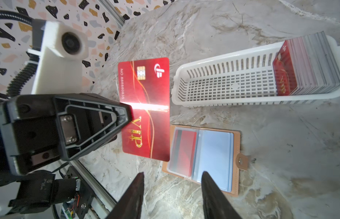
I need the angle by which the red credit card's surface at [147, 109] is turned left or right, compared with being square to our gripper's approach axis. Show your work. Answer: Normal (right, down, forward): (-0.36, 0.11, -0.93)
Fingers: (0.03, -0.45, 0.89)
Result: left by 20 degrees
